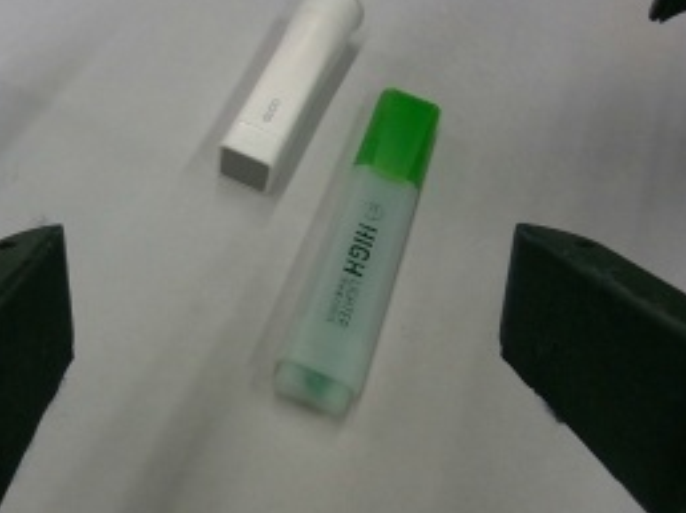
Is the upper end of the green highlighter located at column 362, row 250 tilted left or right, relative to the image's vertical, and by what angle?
18° right
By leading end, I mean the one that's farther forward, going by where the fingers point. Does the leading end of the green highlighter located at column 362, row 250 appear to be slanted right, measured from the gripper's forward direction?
Yes
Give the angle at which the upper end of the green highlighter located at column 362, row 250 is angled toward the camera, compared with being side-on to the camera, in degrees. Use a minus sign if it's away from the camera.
-33
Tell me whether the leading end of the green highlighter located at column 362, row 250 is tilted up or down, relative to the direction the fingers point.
Up
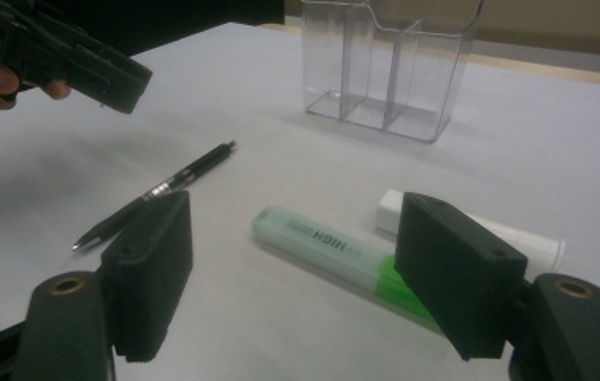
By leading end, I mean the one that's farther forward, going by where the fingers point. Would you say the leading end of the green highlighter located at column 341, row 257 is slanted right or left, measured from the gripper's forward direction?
Left
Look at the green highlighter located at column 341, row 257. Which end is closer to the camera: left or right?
The right end
